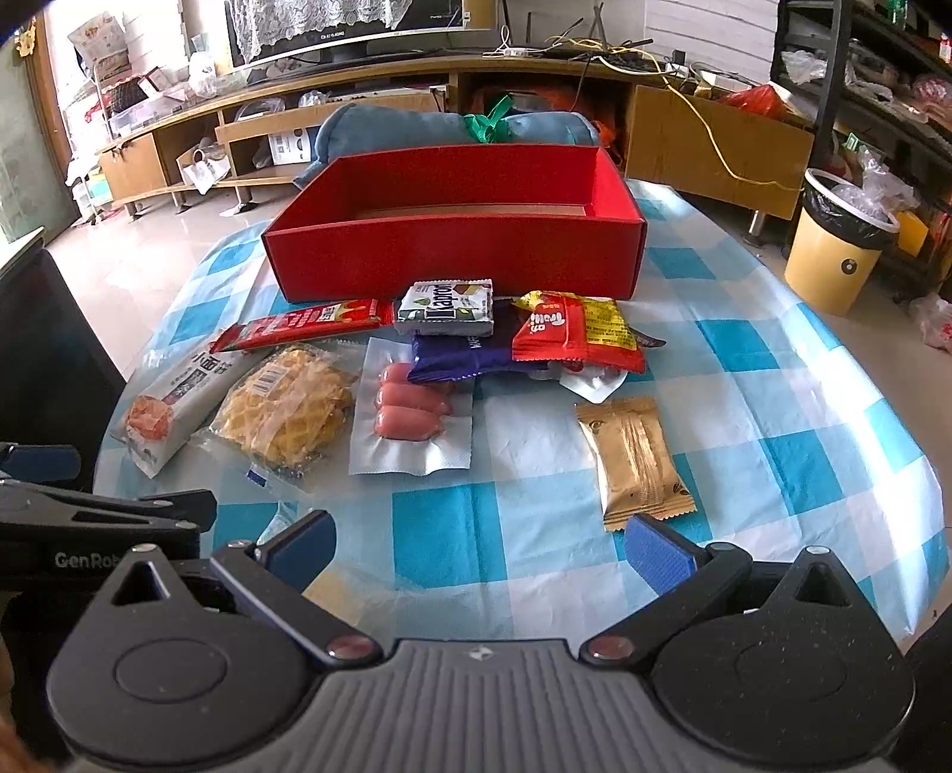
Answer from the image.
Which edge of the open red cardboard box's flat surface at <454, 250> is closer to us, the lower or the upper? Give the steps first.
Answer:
Normal (right, down, forward): x=-0.08, y=0.72, z=-0.69
Result: upper
